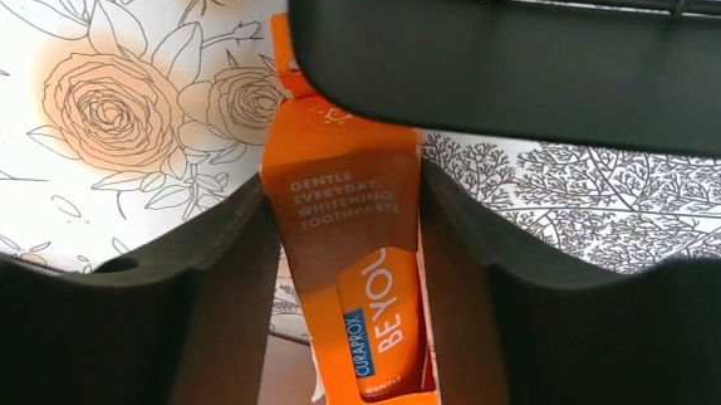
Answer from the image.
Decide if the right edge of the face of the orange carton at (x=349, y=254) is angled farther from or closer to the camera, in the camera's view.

farther

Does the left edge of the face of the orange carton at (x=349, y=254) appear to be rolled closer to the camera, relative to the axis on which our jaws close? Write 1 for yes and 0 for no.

1

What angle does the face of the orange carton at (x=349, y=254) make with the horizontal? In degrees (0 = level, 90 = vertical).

14 degrees

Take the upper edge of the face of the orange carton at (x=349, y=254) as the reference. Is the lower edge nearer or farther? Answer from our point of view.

farther

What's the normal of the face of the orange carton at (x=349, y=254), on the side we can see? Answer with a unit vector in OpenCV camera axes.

(0.23, 0.63, -0.74)

